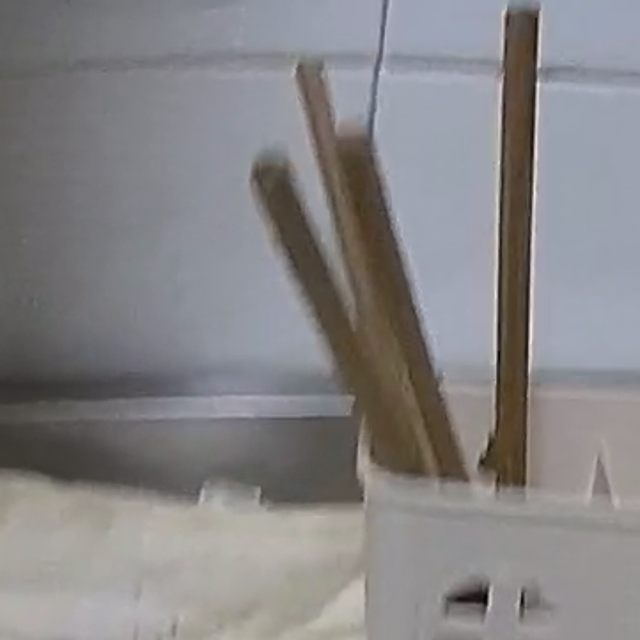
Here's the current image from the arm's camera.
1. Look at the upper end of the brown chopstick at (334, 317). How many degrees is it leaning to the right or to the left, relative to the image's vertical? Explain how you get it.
Ends: upper (258, 157); lower (414, 476)
Result: 26 degrees left
